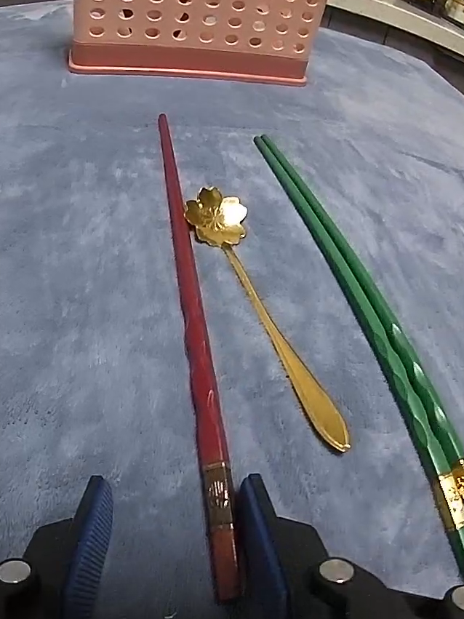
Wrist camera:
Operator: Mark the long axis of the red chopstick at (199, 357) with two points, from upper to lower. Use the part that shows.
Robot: (161, 114) and (231, 601)
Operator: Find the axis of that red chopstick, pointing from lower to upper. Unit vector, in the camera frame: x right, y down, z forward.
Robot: (-0.16, -0.78, 0.60)
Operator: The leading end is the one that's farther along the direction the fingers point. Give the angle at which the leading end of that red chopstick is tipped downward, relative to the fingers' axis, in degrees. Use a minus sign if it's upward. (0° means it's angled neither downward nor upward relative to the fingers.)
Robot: -44
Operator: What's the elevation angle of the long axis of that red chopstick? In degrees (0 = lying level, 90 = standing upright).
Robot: 0 degrees
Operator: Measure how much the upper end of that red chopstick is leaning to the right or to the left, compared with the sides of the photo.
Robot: left by 8 degrees
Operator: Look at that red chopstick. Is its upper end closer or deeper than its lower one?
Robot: deeper
